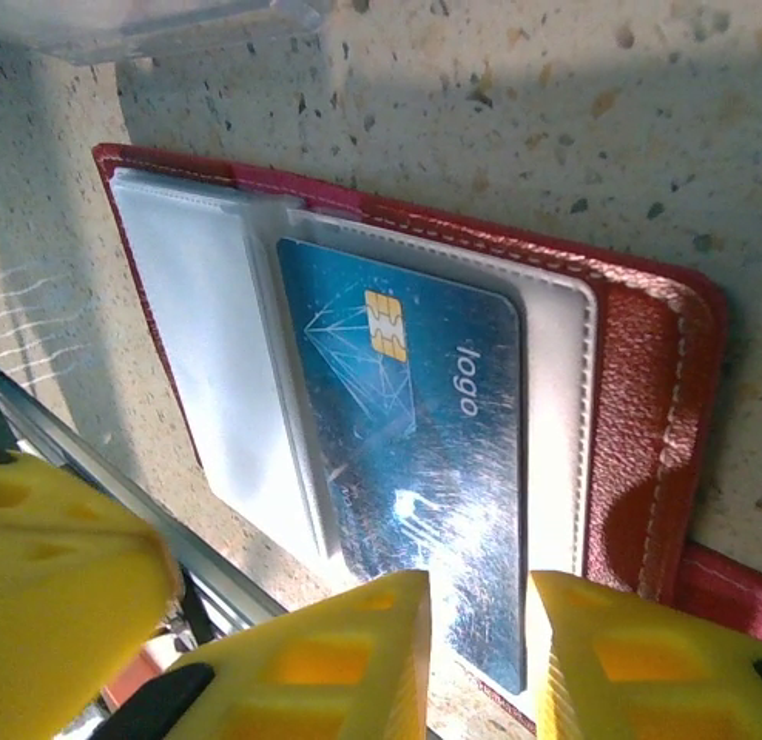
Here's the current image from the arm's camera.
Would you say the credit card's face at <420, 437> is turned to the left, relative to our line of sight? Yes.
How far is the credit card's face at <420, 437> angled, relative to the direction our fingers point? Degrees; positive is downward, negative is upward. 5
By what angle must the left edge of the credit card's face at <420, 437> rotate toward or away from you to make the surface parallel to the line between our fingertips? Turn it 40° toward me.
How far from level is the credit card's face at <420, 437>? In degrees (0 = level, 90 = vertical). 1°.
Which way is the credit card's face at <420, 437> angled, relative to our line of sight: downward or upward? Downward.
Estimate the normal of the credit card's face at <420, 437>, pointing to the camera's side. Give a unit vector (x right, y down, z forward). x=-0.73, y=0.39, z=-0.55
